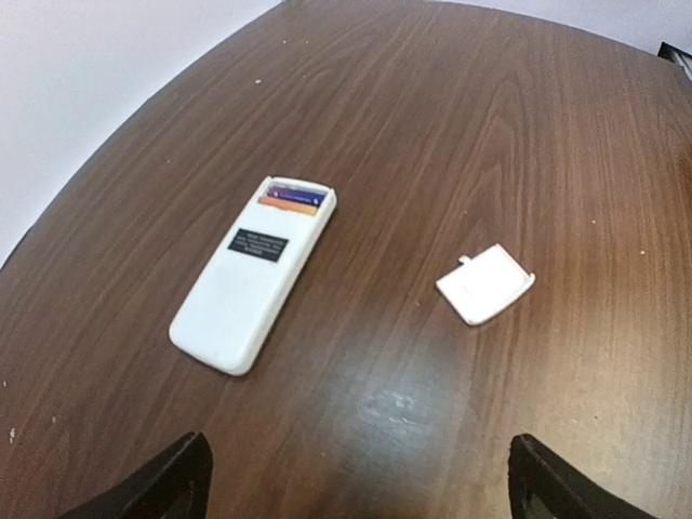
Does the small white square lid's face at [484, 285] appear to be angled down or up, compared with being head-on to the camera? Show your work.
Normal (right, down, forward): x=-0.15, y=-0.58, z=-0.80
Result: Up

